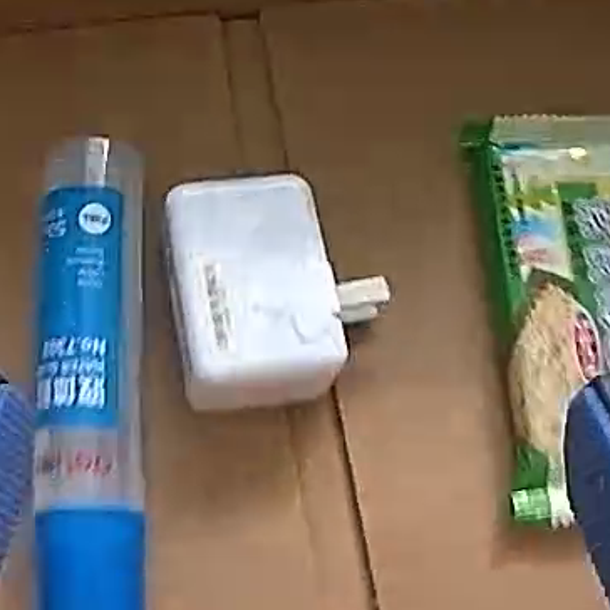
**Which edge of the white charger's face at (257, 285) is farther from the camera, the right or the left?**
The right edge.

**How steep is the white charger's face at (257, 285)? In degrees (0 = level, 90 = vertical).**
7°.

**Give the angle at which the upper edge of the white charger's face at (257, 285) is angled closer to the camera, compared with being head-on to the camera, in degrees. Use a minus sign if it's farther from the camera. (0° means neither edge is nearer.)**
-22

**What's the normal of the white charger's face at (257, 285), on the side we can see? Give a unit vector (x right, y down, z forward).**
(0.21, -0.36, -0.91)

